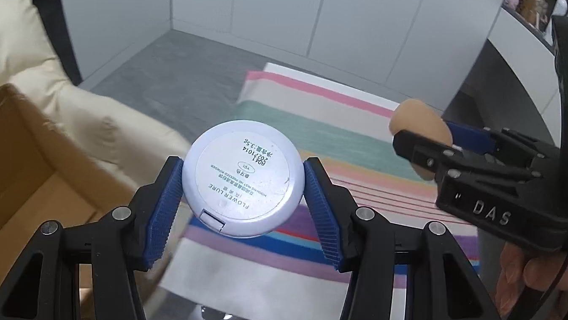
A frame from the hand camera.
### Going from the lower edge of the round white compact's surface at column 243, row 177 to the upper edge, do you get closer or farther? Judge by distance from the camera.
Farther.

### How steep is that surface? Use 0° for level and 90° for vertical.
14 deg.

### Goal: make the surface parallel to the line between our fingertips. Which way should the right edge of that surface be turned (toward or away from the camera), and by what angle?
0 deg.

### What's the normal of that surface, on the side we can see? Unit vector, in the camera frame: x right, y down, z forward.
[0.15, -0.35, -0.92]

